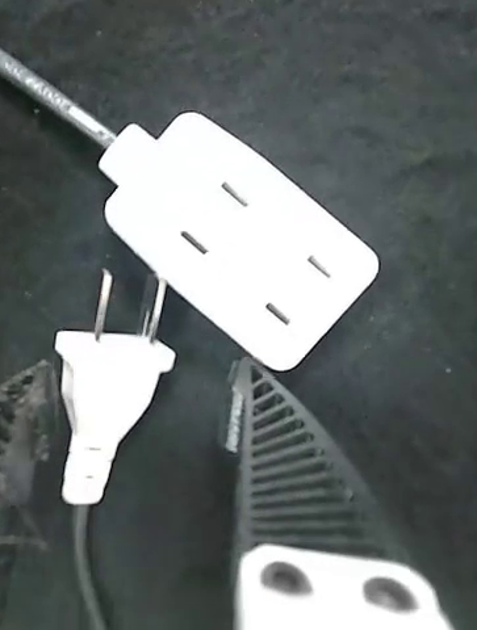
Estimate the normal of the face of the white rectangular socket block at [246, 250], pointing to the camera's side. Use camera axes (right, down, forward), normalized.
(0.12, 0.01, -0.99)
